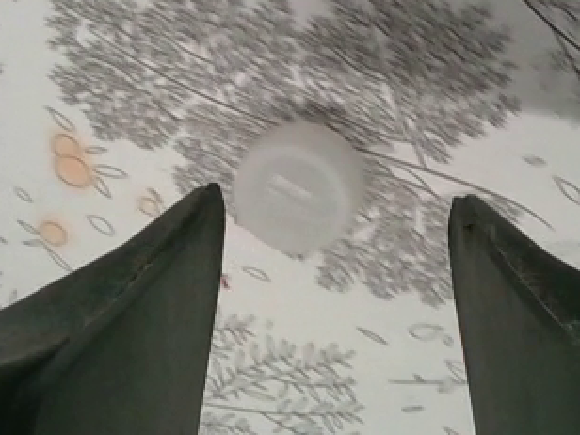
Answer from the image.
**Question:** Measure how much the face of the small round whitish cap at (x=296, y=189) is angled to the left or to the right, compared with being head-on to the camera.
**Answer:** left by 19°

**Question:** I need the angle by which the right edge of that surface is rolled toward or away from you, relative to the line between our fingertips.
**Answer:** toward by 13°

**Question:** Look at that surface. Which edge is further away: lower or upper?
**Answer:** lower

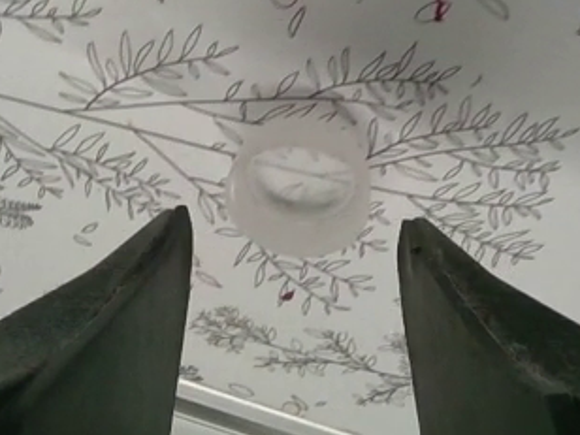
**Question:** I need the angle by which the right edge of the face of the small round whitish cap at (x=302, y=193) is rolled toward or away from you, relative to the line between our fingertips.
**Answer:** toward by 6°

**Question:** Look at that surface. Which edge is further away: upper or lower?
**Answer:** lower

